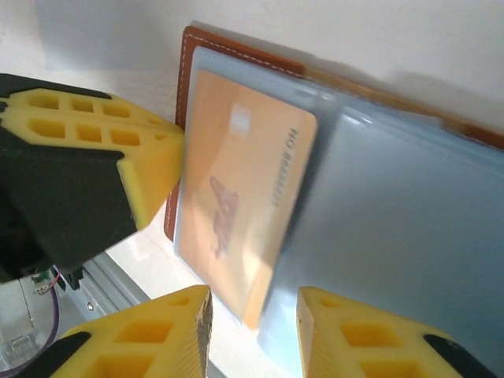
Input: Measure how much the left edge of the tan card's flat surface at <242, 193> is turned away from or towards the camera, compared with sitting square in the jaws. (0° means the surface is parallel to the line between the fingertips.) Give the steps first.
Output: Normal (right, down, forward): (-0.72, 0.21, -0.66)
Line between the fingertips: (1.00, 0.01, 0.00)
Result: 46 degrees away from the camera
